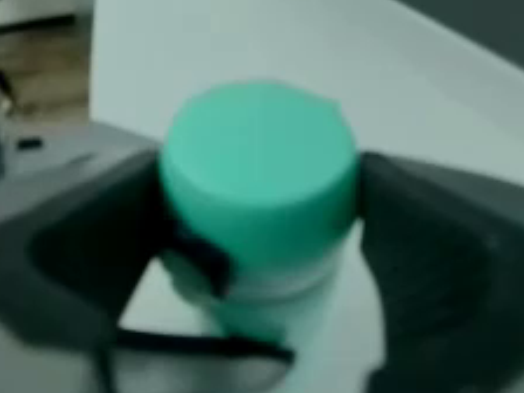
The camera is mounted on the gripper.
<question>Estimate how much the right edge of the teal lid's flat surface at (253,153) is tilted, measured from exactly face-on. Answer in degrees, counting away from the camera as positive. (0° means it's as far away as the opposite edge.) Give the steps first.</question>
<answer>Normal (right, down, forward): [0.02, -0.53, -0.85]
Result: 1</answer>
